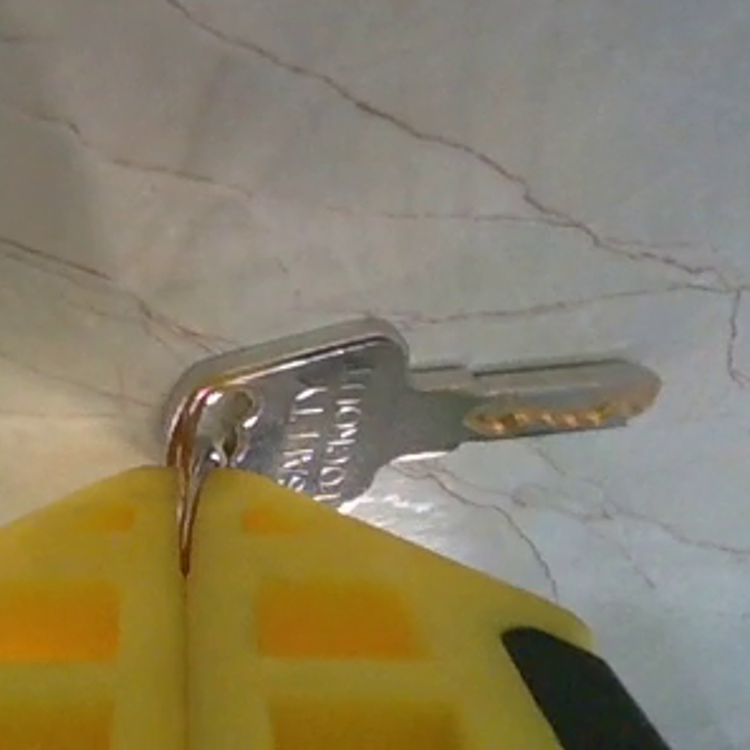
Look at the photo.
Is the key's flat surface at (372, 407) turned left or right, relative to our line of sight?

right

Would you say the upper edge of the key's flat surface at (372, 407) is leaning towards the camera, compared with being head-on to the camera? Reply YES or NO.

YES

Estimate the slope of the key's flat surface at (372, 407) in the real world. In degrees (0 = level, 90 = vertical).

2°

